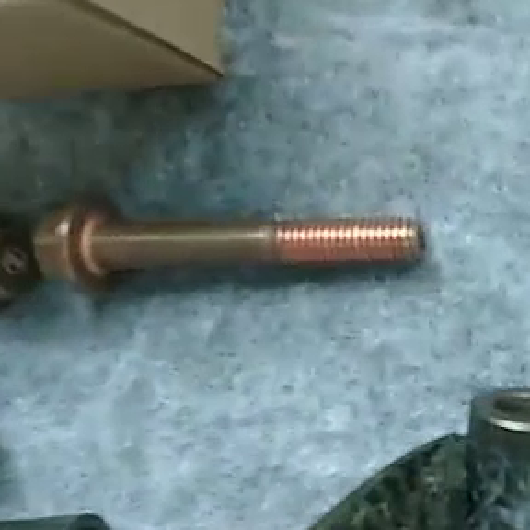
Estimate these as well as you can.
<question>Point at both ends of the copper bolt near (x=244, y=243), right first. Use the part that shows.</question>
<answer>(x=424, y=240) and (x=34, y=248)</answer>
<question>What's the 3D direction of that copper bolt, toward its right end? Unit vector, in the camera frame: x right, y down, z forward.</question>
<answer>[0.92, -0.03, -0.40]</answer>
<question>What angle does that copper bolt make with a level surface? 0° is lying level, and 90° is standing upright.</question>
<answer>4 degrees.</answer>
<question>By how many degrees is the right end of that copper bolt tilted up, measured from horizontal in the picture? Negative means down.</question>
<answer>1</answer>
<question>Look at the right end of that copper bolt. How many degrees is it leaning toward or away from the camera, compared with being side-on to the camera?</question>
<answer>25 degrees toward.</answer>
